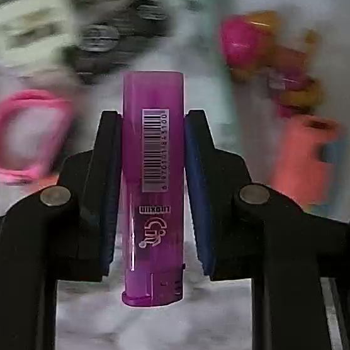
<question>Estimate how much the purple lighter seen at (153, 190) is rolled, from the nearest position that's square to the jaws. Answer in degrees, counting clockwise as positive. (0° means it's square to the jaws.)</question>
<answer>1</answer>
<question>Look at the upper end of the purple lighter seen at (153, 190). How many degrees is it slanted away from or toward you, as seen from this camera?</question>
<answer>Toward by 3 degrees.</answer>
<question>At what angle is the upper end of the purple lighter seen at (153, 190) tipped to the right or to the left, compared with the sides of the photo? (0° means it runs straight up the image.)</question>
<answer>Right by 1 degree.</answer>
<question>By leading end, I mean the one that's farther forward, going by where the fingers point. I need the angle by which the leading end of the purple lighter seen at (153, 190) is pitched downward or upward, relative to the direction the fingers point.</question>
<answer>Up by 53 degrees.</answer>
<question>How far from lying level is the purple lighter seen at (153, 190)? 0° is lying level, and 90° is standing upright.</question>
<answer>6 degrees.</answer>
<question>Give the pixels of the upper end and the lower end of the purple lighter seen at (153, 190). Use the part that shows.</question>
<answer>(155, 72) and (151, 306)</answer>
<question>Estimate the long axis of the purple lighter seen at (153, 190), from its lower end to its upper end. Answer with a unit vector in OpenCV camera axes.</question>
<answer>[0.00, -1.00, -0.01]</answer>
